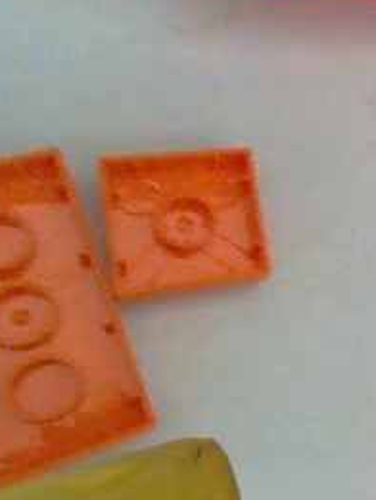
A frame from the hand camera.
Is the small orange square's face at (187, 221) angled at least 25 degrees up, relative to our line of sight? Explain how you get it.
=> Normal (right, down, forward): [0.07, -0.19, -0.98]
Result: No.
